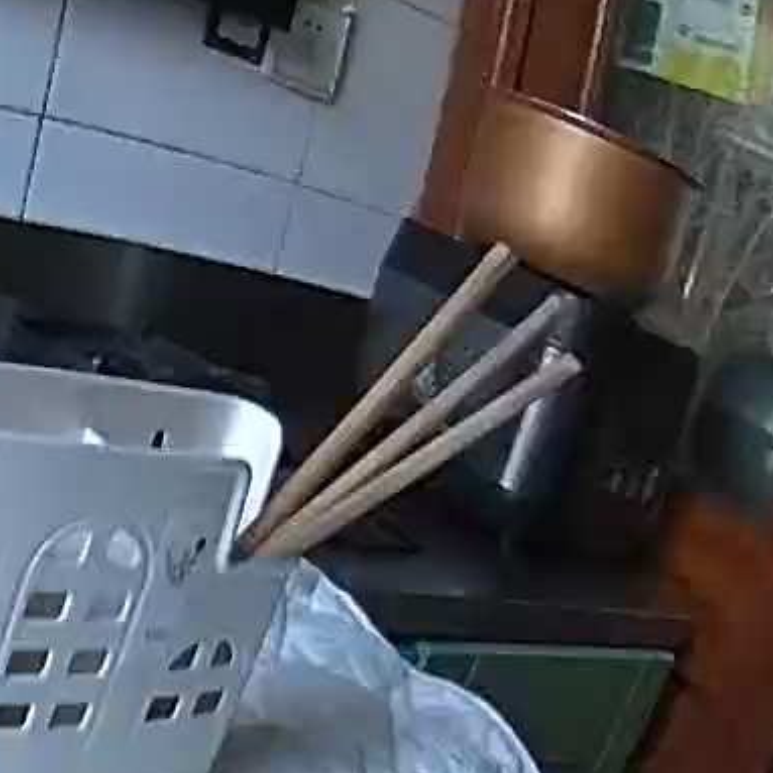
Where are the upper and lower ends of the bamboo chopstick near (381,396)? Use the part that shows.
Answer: (509,246) and (248,543)
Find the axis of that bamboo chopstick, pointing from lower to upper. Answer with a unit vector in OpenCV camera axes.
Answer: x=0.66, y=-0.72, z=-0.20
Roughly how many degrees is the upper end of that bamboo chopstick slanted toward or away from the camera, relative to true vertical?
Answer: toward the camera by 4°
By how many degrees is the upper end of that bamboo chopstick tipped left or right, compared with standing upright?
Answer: right by 23°
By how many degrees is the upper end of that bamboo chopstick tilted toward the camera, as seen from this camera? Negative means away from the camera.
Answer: 12
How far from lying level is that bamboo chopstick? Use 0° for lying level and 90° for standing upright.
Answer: 67°
